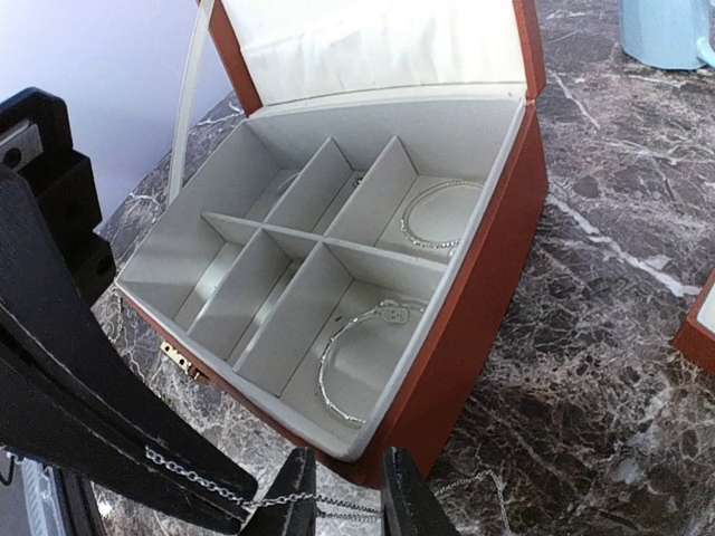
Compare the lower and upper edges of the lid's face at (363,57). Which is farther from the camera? lower
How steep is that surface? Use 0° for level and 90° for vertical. 72°
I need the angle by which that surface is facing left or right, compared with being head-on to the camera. left by 36°
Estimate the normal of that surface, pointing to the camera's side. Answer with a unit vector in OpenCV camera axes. (-0.59, 0.60, -0.54)
